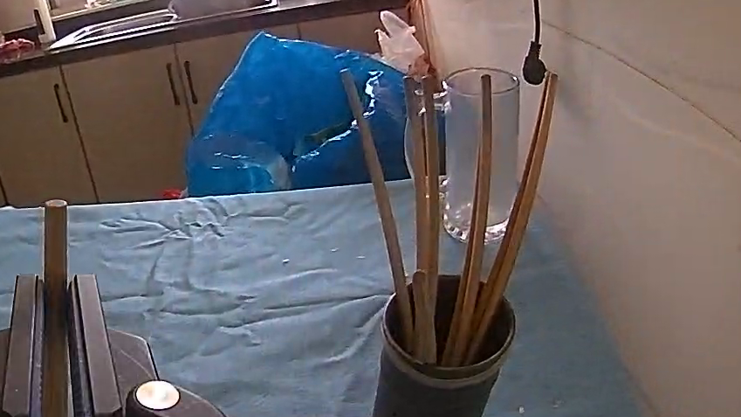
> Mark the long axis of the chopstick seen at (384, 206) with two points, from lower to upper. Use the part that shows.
(410, 345) and (343, 69)
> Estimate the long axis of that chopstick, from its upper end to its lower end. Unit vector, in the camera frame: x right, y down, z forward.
(0.26, 0.93, 0.27)
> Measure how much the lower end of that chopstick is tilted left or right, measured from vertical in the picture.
right by 14 degrees
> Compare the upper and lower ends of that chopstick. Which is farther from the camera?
the lower end
